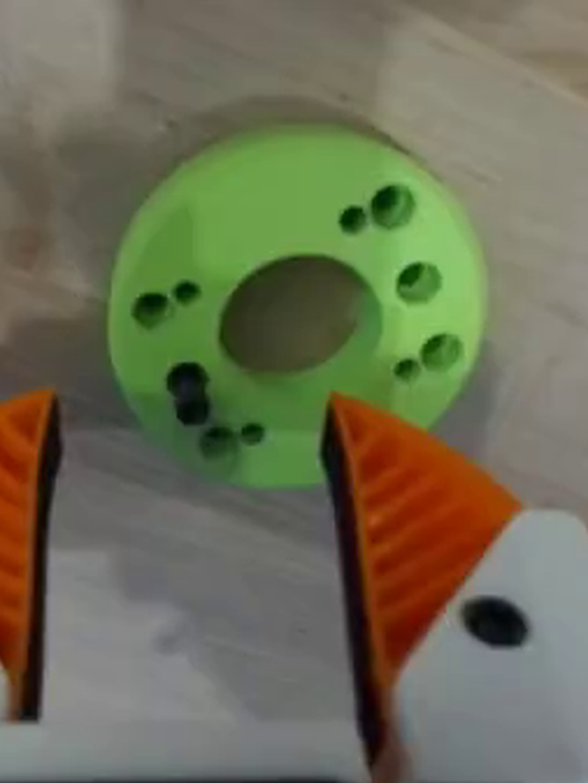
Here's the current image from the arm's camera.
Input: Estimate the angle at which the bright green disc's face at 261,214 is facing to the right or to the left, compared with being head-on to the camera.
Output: 9 degrees right.
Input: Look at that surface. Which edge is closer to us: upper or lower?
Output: Upper.
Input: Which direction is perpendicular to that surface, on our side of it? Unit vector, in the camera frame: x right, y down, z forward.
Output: [0.18, 0.41, -0.89]
